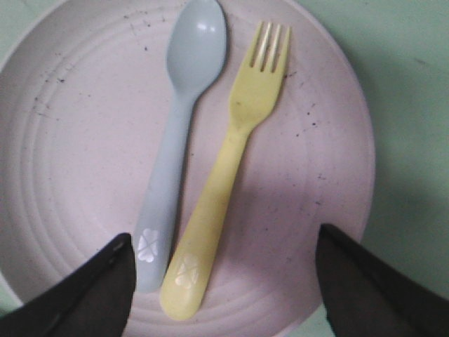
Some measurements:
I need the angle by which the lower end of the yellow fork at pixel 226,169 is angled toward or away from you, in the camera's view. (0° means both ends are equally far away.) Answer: 4° toward me
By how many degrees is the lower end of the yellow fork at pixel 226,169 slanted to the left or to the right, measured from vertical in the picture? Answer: 20° to the left
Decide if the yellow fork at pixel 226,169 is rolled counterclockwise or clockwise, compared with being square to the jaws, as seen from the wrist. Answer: clockwise
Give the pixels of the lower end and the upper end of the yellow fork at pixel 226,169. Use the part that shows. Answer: 171,318 and 279,24
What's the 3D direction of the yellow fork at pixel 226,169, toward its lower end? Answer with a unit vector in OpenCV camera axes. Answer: [-0.35, 0.94, -0.06]
